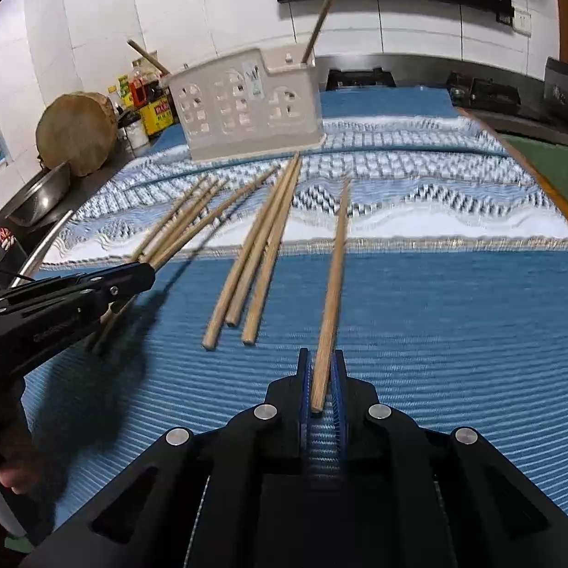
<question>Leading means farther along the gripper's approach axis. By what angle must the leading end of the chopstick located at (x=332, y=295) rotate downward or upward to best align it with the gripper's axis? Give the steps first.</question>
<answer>Ends: upper (x=347, y=177); lower (x=315, y=413)
Axis, lower to upper (right, down, forward): [0.22, -0.72, 0.66]
Fingers: [0.11, -0.25, 0.96]
Result: Turn it 32° down.</answer>
